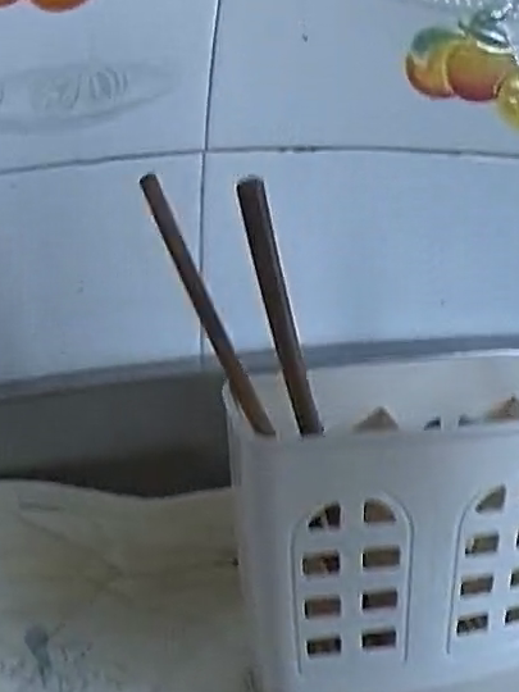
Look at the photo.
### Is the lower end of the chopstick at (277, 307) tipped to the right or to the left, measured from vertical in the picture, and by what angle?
To the right by 14 degrees

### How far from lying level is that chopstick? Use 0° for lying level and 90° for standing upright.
65 degrees

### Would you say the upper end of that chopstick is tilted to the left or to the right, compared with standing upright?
To the left

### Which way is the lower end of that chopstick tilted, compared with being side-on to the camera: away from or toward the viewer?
Away from the viewer

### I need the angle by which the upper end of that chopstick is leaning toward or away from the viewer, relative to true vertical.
Toward the viewer by 23 degrees

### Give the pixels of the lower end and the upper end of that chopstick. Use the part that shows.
(312, 437) and (247, 177)

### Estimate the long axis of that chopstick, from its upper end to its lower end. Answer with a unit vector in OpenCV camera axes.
(0.23, 0.73, 0.64)

